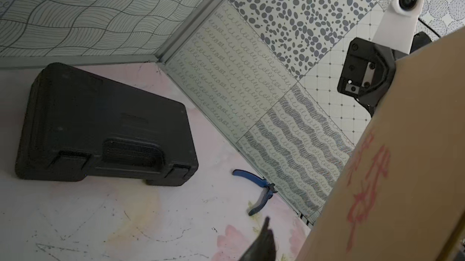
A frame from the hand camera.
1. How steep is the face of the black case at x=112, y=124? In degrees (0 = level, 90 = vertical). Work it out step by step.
Normal (right, down, forward): x=0.61, y=-0.61, z=-0.50
Up: x=0.61, y=-0.61, z=-0.50
Result: 0 degrees.
